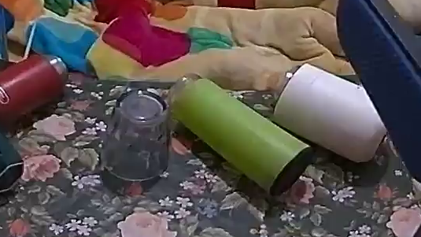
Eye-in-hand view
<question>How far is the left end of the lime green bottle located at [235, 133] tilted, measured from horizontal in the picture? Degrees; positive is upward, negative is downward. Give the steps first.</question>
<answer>Ends: left [173, 84]; right [298, 179]
Result: 37</answer>
